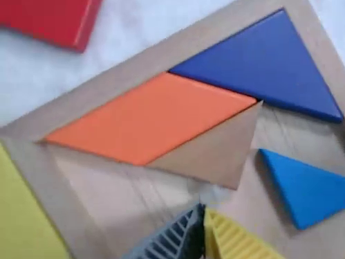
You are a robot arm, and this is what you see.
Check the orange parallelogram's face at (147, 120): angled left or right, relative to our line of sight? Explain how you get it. Normal (right, down, forward): (-0.08, -0.08, -0.99)
Result: left
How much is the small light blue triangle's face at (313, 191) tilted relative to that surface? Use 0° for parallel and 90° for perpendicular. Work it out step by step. Normal (right, down, forward): (-0.11, -0.11, -0.99)
Other normal: (-0.08, -0.08, -0.99)
Result: 2°
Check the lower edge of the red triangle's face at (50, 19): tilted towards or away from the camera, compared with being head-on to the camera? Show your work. Normal (right, down, forward): (-0.09, -0.07, -0.99)
Result: towards the camera
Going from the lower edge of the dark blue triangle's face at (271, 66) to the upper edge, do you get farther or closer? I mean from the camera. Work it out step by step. Normal (right, down, forward): (-0.06, -0.09, -0.99)
Result: farther
